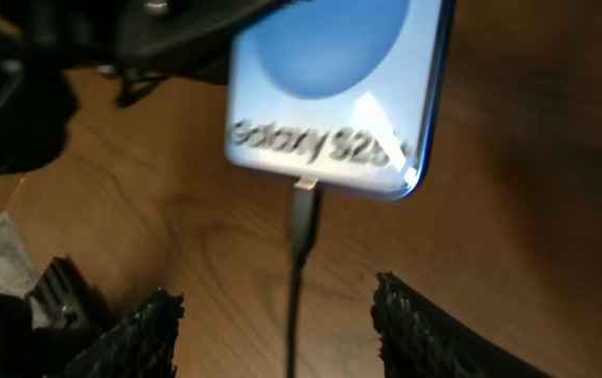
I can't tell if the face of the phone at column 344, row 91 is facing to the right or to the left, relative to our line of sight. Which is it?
Left.
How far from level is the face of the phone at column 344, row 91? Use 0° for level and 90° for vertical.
25 degrees.
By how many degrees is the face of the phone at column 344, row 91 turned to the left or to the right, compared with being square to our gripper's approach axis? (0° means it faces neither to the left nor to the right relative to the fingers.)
40 degrees left.
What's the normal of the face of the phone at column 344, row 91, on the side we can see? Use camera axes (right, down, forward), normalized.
(-0.52, 0.04, -0.85)
